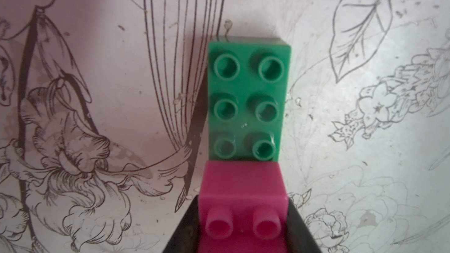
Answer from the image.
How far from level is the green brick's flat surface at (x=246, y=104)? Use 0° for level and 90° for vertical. 4 degrees
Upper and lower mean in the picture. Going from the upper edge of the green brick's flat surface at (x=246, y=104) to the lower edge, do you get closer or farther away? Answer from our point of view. farther away
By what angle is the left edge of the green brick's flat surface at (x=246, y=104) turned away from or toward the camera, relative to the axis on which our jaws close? away by 1 degree
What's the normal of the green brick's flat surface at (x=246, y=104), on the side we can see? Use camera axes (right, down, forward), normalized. [-0.11, 0.43, -0.90]
